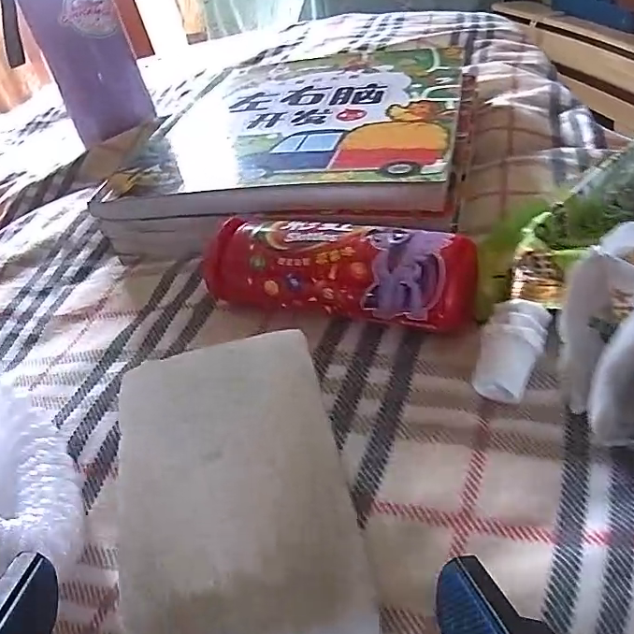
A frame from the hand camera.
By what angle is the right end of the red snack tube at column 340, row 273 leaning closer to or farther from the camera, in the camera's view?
Closer by 26 deg

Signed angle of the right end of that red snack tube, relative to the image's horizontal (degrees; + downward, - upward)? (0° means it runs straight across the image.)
7

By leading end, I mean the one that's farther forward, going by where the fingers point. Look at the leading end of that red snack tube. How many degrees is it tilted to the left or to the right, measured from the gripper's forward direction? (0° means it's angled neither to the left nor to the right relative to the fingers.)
Left by 56 deg

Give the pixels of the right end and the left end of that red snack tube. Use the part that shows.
column 477, row 292 and column 203, row 259

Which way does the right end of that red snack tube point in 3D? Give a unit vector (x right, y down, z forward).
(0.89, 0.14, -0.44)

